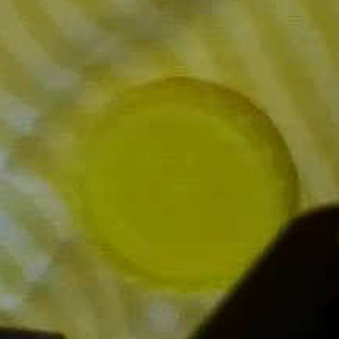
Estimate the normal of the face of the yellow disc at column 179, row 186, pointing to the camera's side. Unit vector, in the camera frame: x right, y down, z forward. [-0.37, 0.42, -0.83]
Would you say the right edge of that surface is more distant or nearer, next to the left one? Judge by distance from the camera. Nearer
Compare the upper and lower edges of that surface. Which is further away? The lower edge
